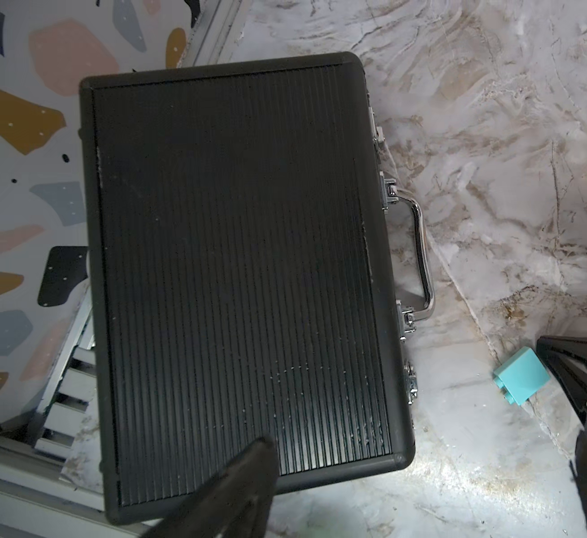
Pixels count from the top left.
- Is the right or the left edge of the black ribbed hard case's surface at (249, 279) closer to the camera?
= right
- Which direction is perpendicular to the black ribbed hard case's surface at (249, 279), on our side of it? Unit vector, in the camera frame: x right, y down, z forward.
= (-0.32, -0.14, -0.94)
